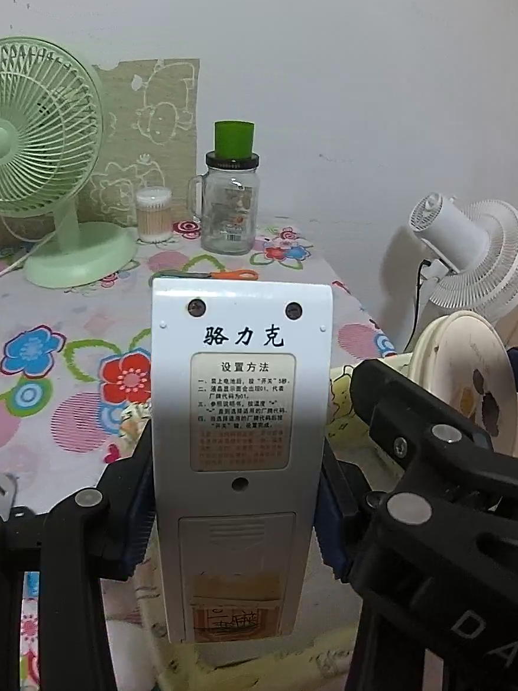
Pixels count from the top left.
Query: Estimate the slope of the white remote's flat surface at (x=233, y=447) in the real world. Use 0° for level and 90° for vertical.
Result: 53°
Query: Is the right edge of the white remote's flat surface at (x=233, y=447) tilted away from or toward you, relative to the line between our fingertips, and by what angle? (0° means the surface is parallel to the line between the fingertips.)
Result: 6° away
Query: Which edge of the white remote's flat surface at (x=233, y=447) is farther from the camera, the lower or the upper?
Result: Lower
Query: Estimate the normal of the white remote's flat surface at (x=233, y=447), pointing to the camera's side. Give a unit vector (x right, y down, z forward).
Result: x=0.19, y=0.10, z=-0.98
